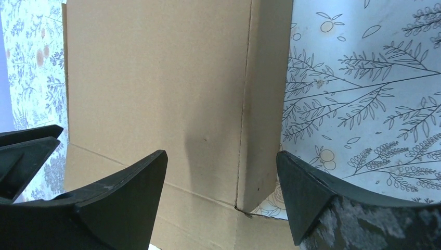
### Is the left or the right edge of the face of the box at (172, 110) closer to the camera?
Right

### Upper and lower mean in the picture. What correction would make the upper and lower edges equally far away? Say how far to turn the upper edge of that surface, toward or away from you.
0 deg

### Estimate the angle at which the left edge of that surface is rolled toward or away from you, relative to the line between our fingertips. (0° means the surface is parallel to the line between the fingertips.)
33 deg away

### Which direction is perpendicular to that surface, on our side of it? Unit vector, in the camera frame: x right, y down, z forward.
x=-0.56, y=0.05, z=-0.82

